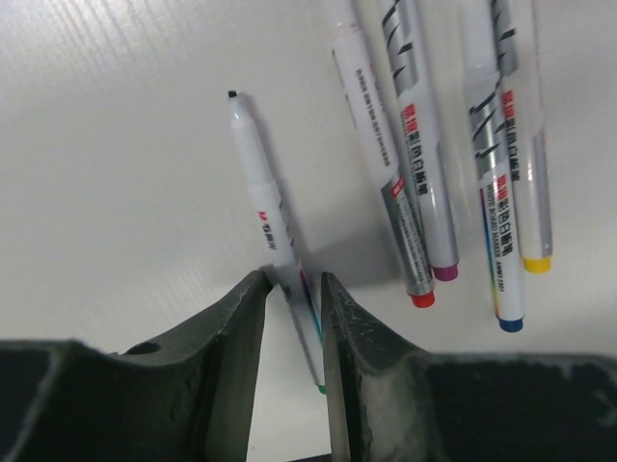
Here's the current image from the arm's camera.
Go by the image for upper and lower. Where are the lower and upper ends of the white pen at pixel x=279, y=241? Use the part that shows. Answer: x=328, y=391 and x=231, y=90
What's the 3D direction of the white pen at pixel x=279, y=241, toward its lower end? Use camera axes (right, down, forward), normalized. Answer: [0.25, 0.89, 0.39]
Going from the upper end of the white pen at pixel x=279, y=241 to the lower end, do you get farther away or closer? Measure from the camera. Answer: farther away
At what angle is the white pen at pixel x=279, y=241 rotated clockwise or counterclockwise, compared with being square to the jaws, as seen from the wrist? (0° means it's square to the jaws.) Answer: 15° counterclockwise
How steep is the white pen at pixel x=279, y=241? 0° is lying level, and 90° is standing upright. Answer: 2°
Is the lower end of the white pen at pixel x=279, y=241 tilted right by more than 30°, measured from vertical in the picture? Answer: nope
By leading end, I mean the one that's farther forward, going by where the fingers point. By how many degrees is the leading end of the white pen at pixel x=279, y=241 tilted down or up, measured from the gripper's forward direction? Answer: 64° up
